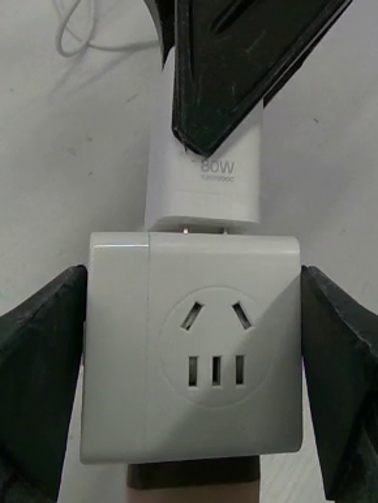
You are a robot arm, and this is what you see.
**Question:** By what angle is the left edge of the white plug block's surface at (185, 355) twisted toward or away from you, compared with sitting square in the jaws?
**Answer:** toward by 11°

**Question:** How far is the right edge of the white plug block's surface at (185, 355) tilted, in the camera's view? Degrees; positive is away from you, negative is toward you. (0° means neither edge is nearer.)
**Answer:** 8

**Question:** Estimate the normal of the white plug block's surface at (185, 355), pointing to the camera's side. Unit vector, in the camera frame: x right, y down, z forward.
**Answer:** x=0.13, y=-0.01, z=-0.99

